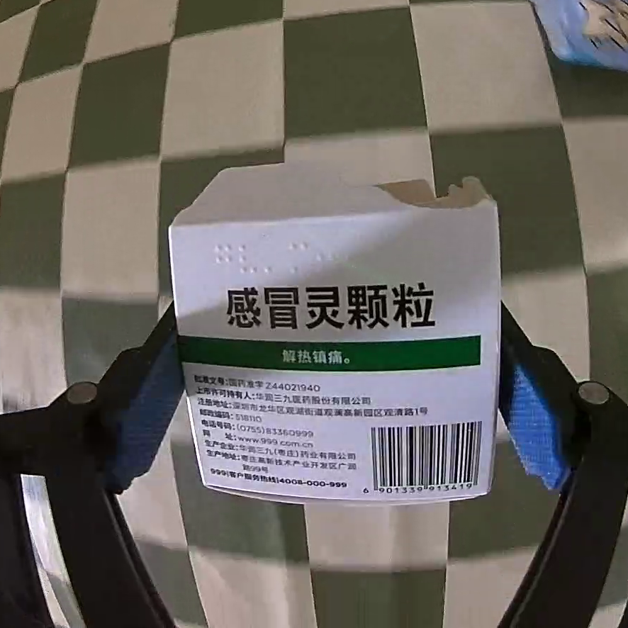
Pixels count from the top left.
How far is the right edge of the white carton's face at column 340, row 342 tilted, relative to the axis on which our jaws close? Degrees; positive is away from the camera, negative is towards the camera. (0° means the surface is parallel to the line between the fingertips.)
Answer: -9
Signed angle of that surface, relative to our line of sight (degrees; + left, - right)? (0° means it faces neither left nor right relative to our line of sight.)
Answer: 7
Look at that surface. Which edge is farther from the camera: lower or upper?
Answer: lower
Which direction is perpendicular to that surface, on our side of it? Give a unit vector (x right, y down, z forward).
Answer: (-0.18, 0.22, -0.96)
